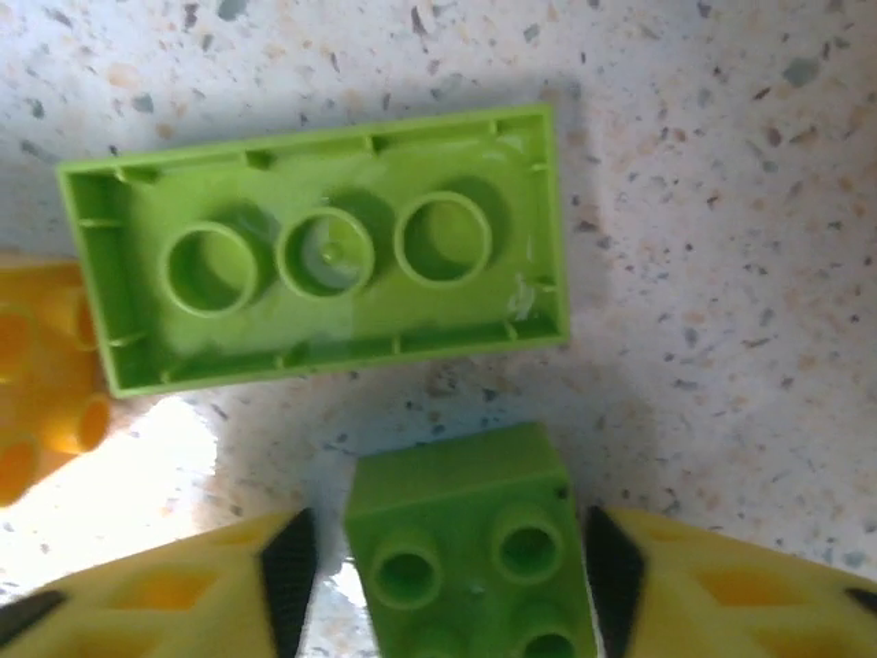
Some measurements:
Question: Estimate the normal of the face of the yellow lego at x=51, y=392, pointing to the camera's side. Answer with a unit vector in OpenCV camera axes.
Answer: [0.99, 0.13, 0.00]

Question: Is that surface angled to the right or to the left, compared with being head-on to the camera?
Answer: To the right.

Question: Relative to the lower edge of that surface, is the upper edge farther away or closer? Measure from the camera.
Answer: Closer.

